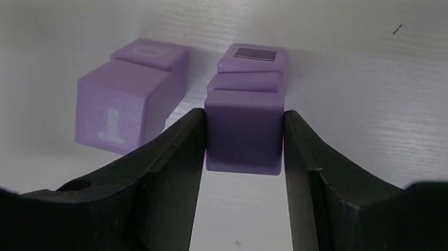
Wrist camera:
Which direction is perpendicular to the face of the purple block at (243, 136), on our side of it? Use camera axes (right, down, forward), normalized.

x=-0.17, y=0.43, z=-0.89

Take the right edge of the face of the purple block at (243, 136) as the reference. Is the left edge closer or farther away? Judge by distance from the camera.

farther away

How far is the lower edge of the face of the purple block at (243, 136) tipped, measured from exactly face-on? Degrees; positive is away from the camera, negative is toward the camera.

27

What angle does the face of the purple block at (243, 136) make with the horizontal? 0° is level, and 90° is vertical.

2 degrees

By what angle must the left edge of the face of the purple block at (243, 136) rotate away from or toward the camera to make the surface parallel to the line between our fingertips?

turn it toward the camera by 5 degrees

